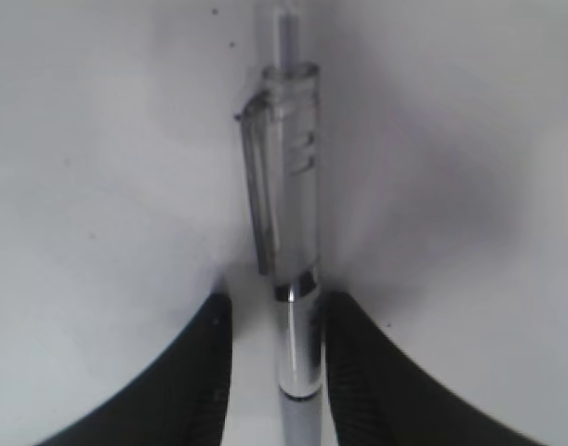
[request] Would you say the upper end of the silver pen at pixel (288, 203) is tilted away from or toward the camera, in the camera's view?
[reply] Toward the camera
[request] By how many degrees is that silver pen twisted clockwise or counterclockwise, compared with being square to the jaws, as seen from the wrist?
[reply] Counterclockwise by 4°
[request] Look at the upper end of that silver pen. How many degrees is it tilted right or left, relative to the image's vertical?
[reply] Left by 3°
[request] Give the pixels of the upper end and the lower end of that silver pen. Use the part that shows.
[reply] (276, 5) and (300, 401)
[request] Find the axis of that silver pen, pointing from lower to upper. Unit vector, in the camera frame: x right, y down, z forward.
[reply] [-0.06, -0.88, -0.47]
